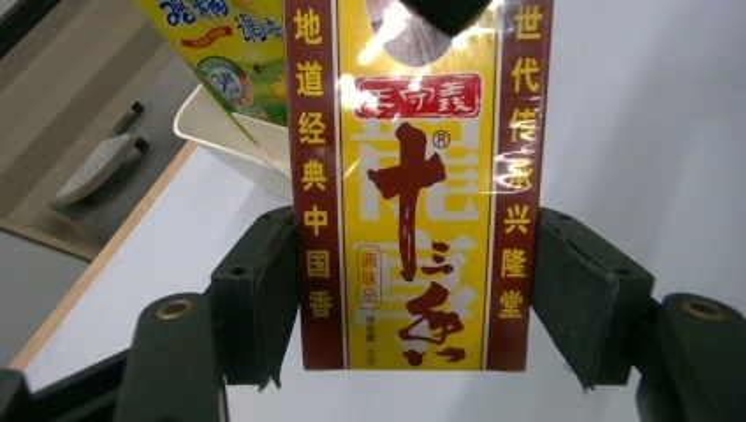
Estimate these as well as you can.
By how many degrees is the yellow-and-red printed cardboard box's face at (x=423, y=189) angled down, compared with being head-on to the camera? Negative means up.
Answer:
4
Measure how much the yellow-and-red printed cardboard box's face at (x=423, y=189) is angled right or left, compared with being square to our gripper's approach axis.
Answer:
left by 3 deg
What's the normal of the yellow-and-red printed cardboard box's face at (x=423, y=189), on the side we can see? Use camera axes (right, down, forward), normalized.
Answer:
x=-0.05, y=0.12, z=-0.99
